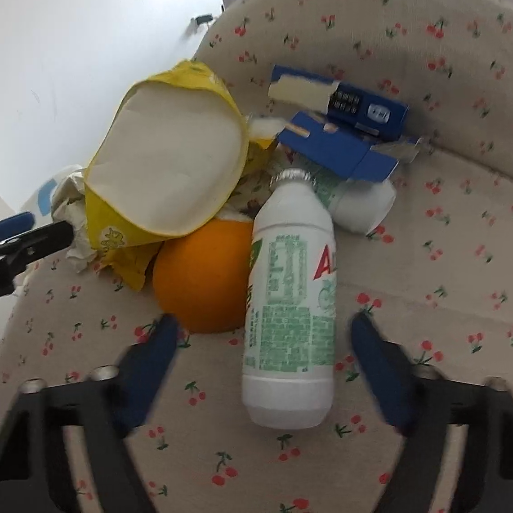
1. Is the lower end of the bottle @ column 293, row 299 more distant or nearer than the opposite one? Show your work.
Ends: lower column 288, row 429; upper column 294, row 168
Axis, upper to lower (right, down, forward): [-0.06, 0.92, -0.37]
Result: nearer
